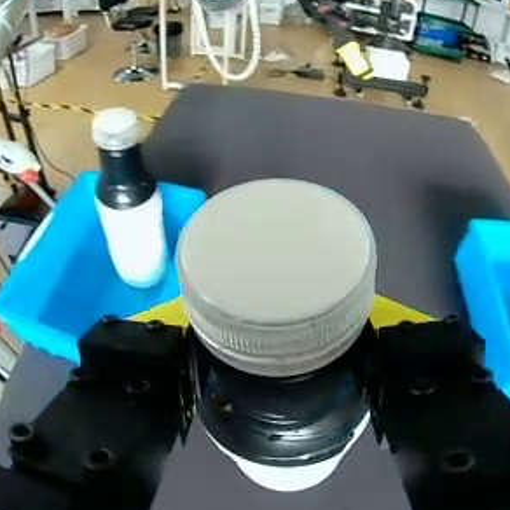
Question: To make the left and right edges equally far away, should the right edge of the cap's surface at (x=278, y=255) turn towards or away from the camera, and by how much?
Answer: turn it 3 degrees away from the camera

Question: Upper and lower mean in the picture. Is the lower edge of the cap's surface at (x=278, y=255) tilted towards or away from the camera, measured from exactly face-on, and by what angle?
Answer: 33 degrees towards the camera

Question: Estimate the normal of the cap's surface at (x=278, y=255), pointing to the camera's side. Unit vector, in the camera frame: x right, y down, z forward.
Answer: x=-0.09, y=-0.55, z=-0.83

